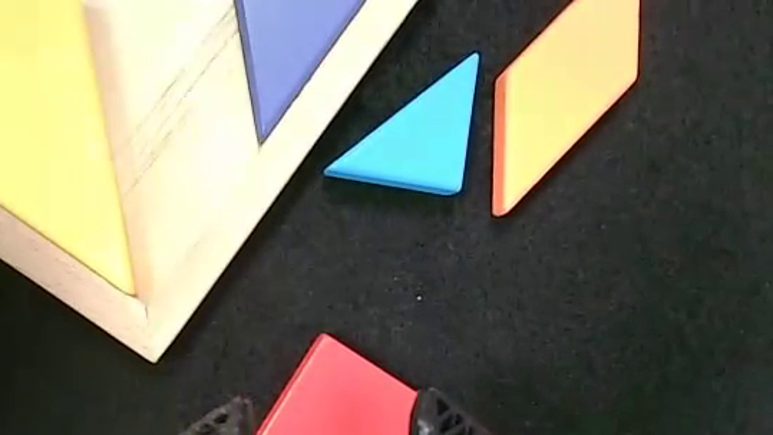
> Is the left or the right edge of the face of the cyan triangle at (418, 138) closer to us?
left
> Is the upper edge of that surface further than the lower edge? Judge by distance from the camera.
yes
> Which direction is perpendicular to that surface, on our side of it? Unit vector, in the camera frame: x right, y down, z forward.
x=0.22, y=-0.11, z=-0.97
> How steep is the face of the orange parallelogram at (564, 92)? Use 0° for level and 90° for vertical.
2 degrees
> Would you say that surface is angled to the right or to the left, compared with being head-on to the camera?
right
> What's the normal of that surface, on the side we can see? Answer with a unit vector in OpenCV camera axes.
x=0.24, y=-0.06, z=-0.97
